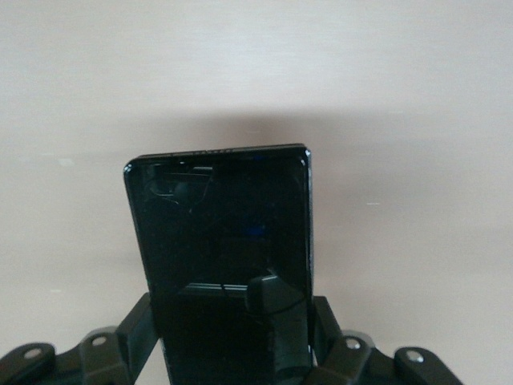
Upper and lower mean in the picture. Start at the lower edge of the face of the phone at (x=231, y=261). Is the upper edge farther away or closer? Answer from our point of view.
closer

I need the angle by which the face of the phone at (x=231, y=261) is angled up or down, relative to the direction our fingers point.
down by 11 degrees

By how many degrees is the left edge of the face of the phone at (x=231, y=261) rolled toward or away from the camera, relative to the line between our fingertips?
away by 2 degrees

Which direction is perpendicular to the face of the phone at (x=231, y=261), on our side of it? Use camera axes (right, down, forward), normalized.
x=-0.04, y=0.30, z=-0.95

